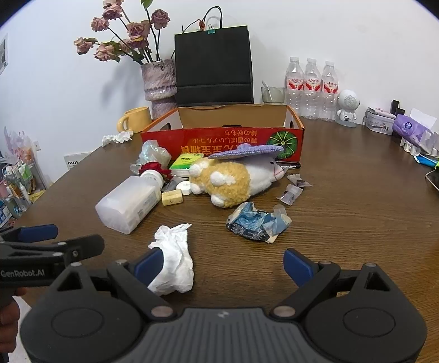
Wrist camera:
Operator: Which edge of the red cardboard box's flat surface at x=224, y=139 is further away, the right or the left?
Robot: the left edge
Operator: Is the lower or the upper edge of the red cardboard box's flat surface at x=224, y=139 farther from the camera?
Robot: the lower edge
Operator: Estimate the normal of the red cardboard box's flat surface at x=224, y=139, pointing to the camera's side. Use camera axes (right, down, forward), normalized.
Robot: [-0.16, 0.57, -0.81]
